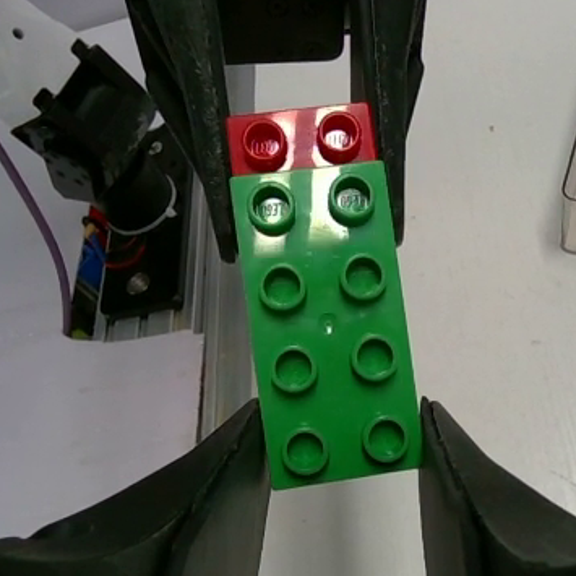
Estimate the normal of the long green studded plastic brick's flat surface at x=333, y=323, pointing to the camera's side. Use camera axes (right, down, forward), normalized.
x=-0.05, y=-0.19, z=-0.98
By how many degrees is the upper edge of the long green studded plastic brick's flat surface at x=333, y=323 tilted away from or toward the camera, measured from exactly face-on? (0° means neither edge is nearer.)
Away by 8 deg.
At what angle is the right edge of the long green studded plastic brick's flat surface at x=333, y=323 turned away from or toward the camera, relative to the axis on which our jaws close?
Away by 5 deg.
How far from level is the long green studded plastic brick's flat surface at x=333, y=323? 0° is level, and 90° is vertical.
28 deg.
